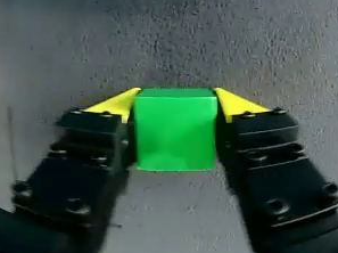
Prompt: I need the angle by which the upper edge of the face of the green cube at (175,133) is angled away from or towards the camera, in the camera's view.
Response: towards by 17 degrees

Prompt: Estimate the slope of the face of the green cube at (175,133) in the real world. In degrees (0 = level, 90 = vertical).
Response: 2 degrees

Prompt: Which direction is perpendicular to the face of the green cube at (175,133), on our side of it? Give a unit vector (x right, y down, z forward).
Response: [-0.02, 0.26, -0.97]

